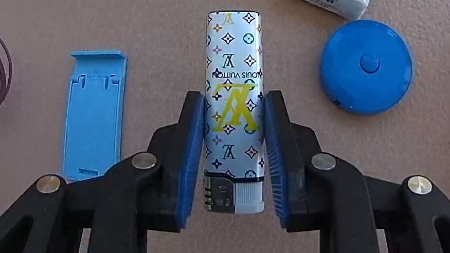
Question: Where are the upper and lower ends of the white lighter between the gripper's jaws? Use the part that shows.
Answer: (230,10) and (237,214)

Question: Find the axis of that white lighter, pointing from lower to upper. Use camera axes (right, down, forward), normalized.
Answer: x=-0.03, y=-1.00, z=0.08

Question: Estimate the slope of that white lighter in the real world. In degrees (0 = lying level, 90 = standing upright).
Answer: 1 degree

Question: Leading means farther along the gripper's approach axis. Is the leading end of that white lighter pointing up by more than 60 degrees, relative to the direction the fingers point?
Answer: No

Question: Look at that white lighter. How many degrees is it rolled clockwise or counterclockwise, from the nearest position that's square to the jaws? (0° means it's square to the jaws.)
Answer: Counterclockwise by 3 degrees

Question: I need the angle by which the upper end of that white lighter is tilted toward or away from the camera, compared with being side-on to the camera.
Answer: Away by 8 degrees

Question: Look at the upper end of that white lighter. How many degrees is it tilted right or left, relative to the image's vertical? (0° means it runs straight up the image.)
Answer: Left by 2 degrees

